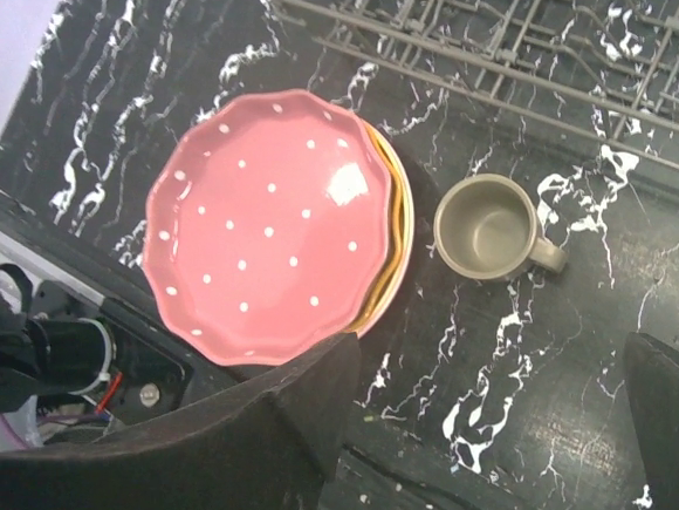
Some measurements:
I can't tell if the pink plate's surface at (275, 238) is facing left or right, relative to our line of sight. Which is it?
Left.
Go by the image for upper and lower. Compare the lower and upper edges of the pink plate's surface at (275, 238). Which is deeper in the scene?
Upper.
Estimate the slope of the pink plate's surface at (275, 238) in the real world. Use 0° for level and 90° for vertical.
4°.
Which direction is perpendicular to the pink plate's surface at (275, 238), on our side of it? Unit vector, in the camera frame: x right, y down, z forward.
[-0.48, -0.17, -0.86]
